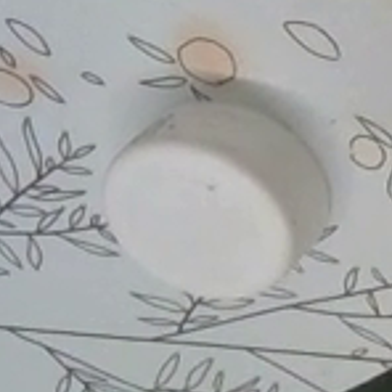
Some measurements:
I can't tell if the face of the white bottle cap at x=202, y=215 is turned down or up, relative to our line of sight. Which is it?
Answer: Down
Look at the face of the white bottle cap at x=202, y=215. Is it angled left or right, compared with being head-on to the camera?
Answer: Left
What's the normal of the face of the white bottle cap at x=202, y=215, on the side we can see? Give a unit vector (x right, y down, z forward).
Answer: [-0.46, 0.48, -0.75]
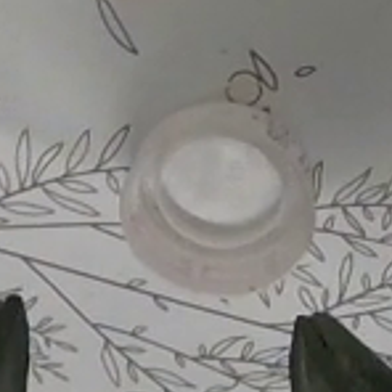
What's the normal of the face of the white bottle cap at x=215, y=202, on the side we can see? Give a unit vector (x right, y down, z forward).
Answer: [-0.11, 0.49, -0.86]
